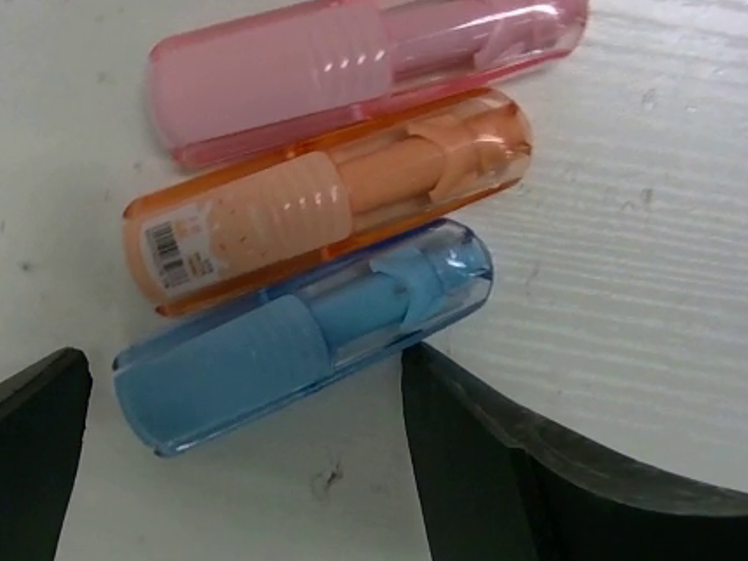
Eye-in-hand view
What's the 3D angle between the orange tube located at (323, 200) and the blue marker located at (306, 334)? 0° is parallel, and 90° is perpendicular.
6 degrees
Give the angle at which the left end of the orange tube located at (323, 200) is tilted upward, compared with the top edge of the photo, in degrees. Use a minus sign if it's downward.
-21
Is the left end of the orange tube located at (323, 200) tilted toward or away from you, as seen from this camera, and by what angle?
6 degrees away from me
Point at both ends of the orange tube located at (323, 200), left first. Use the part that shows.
(131, 274) and (527, 122)
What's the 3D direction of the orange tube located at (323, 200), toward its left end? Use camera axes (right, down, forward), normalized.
[-0.94, 0.34, 0.06]
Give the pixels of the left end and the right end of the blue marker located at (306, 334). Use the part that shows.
(125, 413) and (488, 253)
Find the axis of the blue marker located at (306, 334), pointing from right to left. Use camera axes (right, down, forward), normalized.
[-0.91, 0.41, 0.00]
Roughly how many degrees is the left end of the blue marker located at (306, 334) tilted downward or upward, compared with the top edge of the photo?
24 degrees downward
